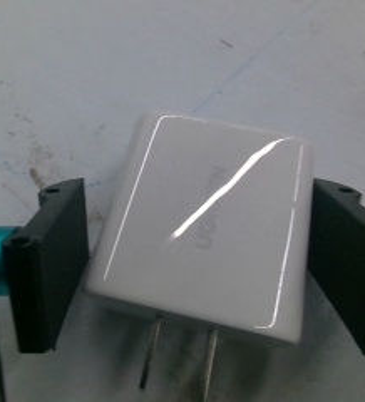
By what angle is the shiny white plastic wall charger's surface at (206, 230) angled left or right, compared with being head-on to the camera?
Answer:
Right by 4 degrees.
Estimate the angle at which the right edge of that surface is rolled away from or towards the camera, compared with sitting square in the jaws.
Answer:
Towards by 2 degrees.
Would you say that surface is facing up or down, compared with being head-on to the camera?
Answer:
Up.
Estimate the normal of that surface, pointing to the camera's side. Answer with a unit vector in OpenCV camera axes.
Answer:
[0.01, -0.37, -0.93]
